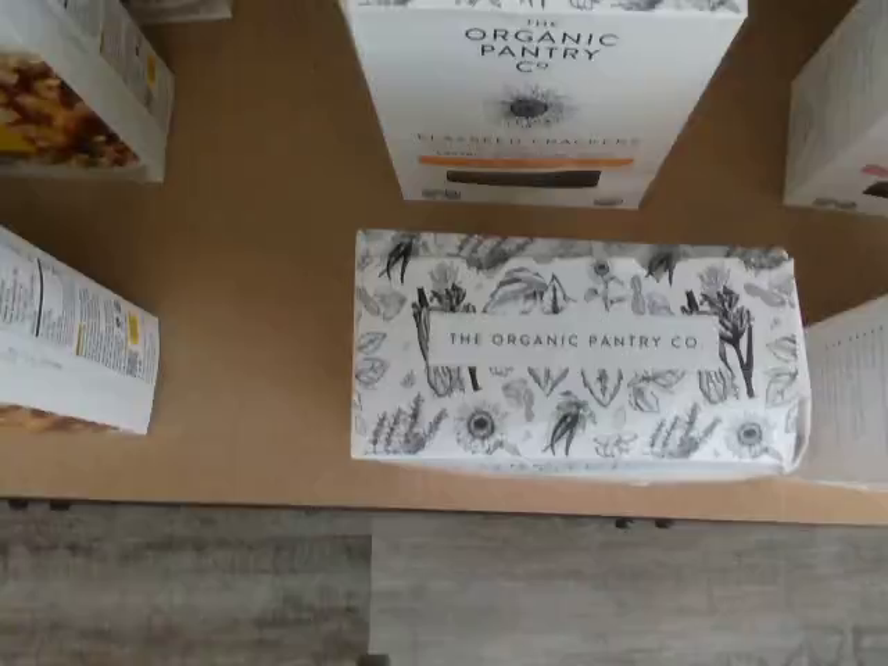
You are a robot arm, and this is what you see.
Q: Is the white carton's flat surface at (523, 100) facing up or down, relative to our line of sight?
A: Down
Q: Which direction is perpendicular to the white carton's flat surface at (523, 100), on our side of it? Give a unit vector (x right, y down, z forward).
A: [-0.03, 0.98, -0.19]
